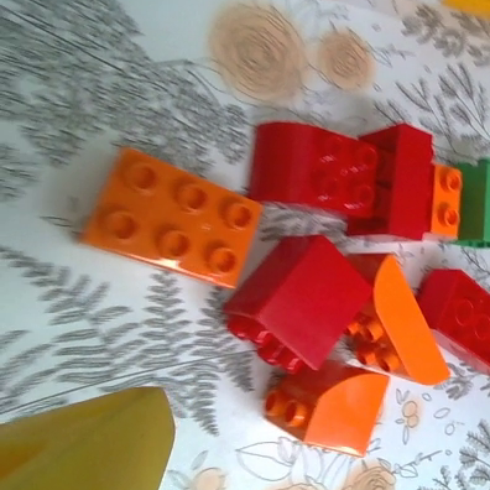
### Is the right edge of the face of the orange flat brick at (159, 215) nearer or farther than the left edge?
Farther

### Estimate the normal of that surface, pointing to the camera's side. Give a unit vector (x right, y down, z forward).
[0.38, -0.03, -0.92]

